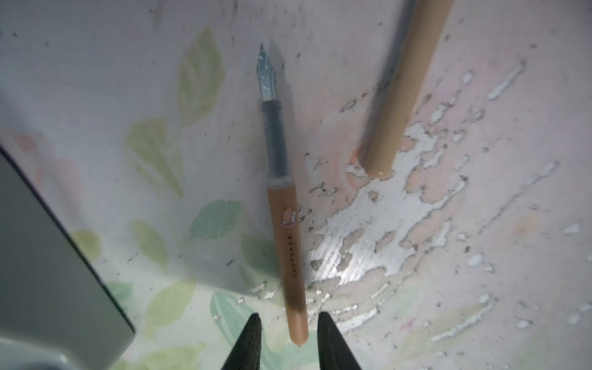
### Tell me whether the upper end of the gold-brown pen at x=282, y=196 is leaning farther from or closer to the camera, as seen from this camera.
Closer

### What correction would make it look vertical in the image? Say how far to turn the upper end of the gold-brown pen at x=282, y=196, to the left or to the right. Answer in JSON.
{"turn": "right", "degrees": 7}

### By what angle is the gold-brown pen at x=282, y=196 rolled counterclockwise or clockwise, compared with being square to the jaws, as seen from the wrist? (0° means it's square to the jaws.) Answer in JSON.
{"direction": "CCW", "degrees": 7}

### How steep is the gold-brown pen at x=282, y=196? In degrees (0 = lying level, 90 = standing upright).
5°

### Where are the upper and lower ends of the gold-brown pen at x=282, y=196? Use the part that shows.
x=263, y=44 and x=300, y=345

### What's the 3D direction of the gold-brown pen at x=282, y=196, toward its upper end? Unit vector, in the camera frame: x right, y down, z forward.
x=-0.12, y=-0.98, z=-0.16

